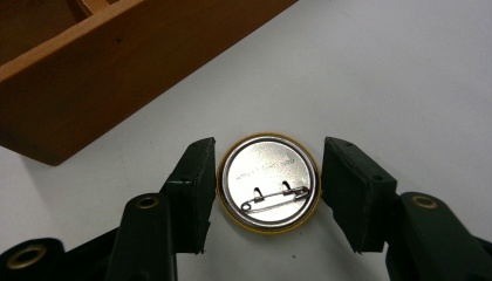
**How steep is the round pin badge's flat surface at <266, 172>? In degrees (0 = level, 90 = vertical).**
4°.

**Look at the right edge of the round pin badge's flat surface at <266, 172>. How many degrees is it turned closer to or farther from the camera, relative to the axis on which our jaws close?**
2° closer.

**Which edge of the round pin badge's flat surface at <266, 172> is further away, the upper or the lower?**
Upper.

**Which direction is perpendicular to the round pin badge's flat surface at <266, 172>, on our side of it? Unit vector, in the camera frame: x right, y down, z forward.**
x=-0.03, y=-0.37, z=-0.93

